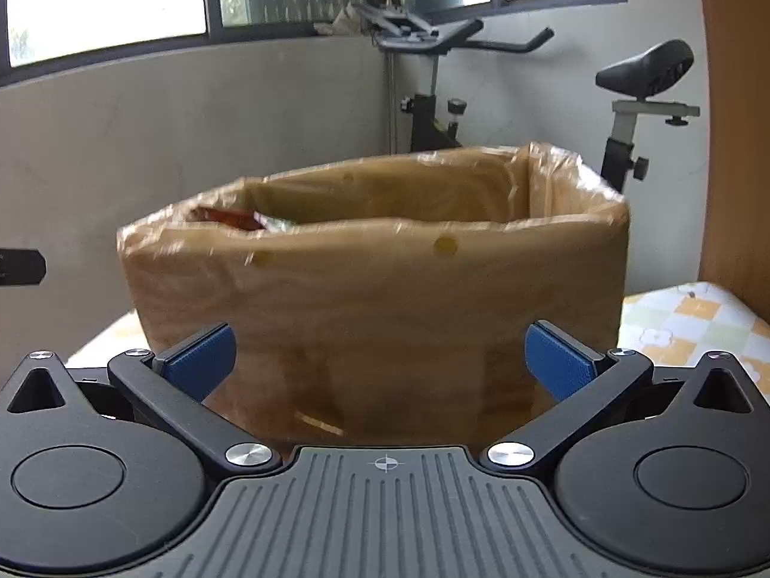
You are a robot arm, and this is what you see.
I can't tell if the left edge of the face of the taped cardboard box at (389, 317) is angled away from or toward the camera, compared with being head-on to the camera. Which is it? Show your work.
Normal (right, down, forward): (-0.16, 0.44, -0.88)
Result: away from the camera
